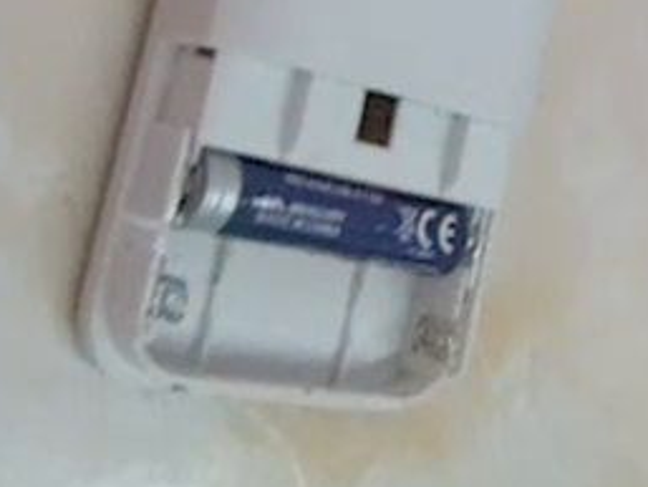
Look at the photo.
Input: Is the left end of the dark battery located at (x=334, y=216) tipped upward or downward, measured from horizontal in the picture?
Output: up
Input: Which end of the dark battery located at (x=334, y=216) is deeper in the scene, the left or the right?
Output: right
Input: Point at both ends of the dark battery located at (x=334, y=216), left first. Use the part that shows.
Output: (x=189, y=184) and (x=475, y=246)
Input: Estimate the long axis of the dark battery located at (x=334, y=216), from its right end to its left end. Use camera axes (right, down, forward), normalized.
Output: [-0.76, -0.16, -0.63]
